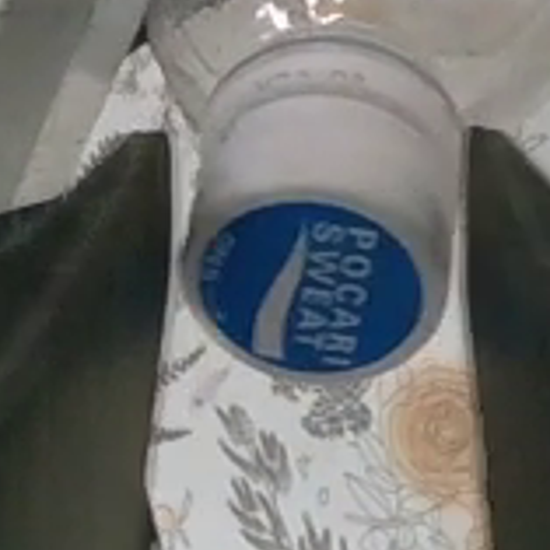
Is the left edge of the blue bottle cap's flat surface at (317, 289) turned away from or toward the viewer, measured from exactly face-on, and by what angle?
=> 6 deg away from the viewer
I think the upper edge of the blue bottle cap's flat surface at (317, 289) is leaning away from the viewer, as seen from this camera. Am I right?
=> No
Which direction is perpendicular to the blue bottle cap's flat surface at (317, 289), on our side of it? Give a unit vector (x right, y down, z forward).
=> [-0.11, 0.60, -0.79]
